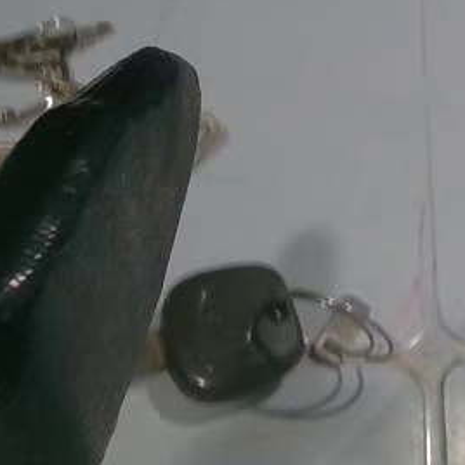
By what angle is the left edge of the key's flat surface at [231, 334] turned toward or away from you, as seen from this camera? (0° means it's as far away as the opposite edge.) Toward by 6°.
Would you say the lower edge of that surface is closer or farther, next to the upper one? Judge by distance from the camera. Closer.
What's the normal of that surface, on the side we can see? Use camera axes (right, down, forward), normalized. x=0.11, y=-0.49, z=-0.86
